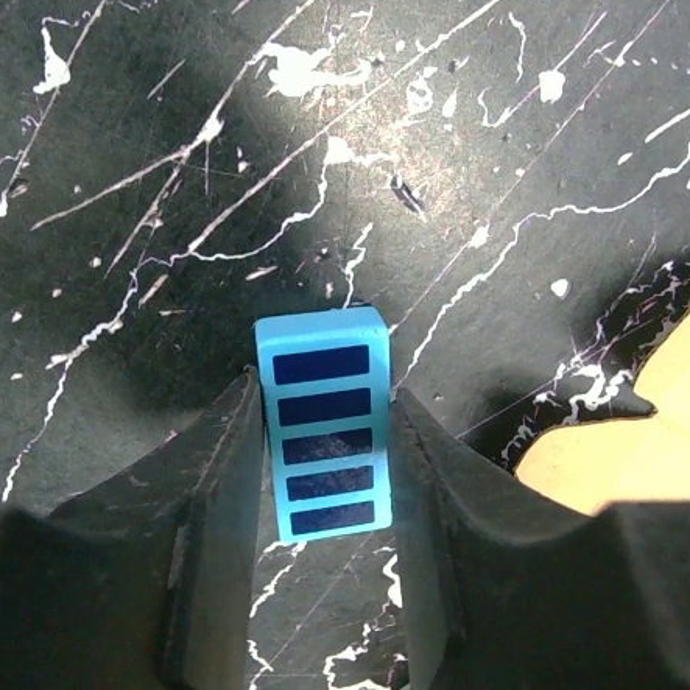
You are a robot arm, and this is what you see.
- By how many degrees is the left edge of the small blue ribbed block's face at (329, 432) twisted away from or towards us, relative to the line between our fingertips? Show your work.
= Normal (right, down, forward): [0.18, 0.36, -0.92]
Line between the fingertips: [1.00, 0.00, 0.01]
Result: towards us by 10°
